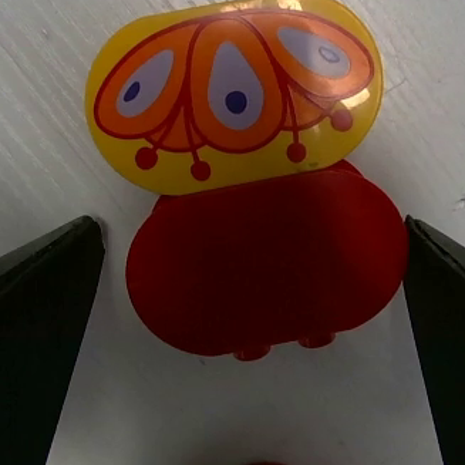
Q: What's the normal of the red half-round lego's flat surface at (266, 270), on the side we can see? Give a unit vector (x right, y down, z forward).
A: [-0.01, 0.29, -0.96]
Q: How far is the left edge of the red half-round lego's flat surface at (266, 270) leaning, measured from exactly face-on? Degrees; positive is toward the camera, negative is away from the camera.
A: 3
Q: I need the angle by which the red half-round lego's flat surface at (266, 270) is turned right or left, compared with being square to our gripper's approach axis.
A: 5° right
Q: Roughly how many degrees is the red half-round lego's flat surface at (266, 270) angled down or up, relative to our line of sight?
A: 21° down
